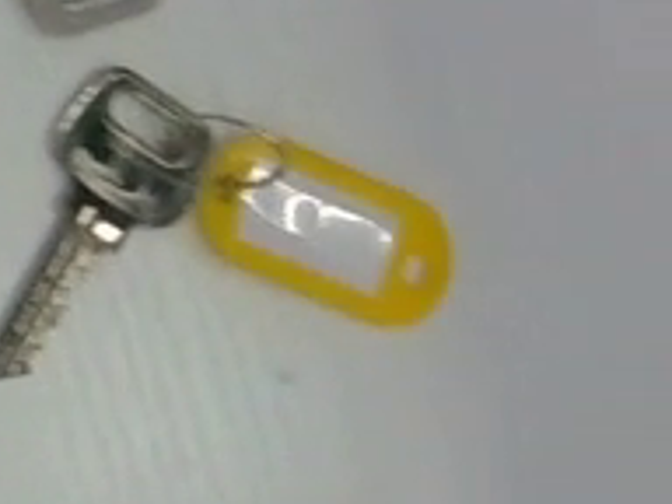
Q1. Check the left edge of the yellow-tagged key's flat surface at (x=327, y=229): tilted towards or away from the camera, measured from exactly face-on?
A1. towards

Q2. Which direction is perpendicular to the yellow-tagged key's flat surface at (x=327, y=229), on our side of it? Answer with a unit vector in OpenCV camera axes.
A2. [0.65, -0.05, -0.75]

